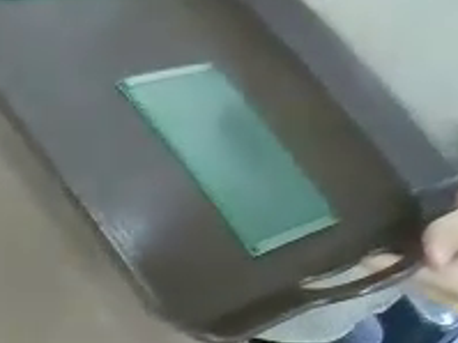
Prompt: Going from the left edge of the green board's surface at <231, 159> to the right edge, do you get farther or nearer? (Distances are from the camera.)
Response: farther

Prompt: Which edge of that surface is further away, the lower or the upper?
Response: the upper edge

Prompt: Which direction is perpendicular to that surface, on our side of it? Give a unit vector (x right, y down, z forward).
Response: x=0.47, y=-0.64, z=-0.61

